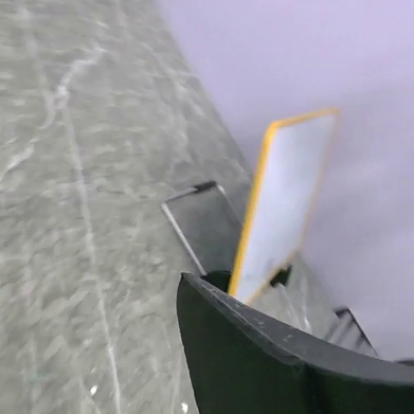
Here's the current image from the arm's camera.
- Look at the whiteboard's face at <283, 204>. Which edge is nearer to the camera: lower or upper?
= Upper.
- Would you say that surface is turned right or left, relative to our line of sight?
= Right.
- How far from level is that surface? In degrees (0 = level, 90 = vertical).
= 44 degrees.
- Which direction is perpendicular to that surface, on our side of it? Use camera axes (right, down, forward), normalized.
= [0.89, 0.28, -0.35]
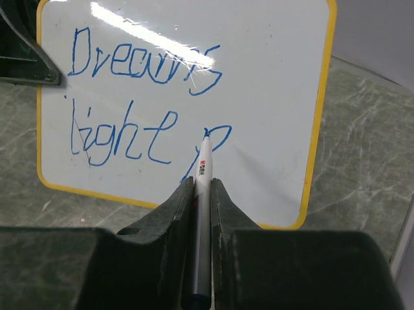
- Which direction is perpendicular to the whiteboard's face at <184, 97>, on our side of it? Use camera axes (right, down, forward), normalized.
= [-0.24, 0.12, -0.96]
